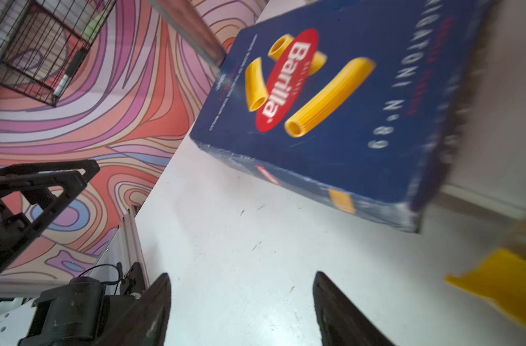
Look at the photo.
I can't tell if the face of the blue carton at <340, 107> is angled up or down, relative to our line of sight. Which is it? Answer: up
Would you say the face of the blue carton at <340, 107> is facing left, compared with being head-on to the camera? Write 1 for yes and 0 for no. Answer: 1
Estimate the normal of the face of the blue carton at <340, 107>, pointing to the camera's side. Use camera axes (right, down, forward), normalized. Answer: x=-0.53, y=-0.36, z=-0.77
